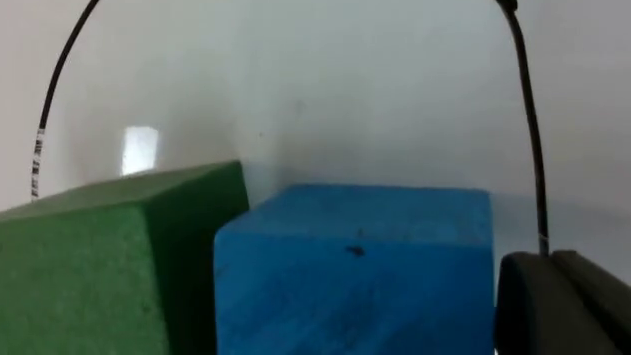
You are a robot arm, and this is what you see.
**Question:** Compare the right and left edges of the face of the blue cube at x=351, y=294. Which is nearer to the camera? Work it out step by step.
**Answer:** Normal (right, down, forward): (-0.25, 0.11, -0.96)
Result: right

